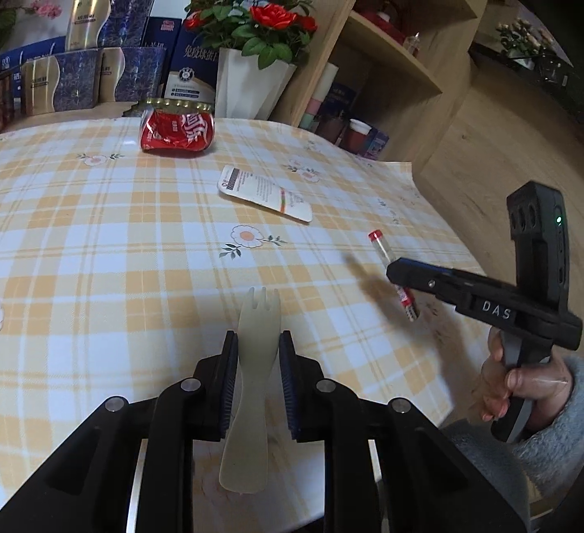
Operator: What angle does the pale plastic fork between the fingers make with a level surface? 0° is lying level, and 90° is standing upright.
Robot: 8 degrees
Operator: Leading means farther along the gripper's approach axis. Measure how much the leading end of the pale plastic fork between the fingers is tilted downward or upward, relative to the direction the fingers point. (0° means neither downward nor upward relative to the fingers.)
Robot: Upward by 40 degrees
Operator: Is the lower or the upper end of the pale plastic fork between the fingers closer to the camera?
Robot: The lower end
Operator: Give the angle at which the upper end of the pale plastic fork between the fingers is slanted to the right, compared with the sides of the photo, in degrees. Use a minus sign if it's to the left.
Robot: 6
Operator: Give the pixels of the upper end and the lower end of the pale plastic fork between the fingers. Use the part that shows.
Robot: column 262, row 287 and column 241, row 493
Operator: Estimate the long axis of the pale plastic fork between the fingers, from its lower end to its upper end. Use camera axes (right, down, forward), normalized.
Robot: (0.01, -0.81, 0.59)
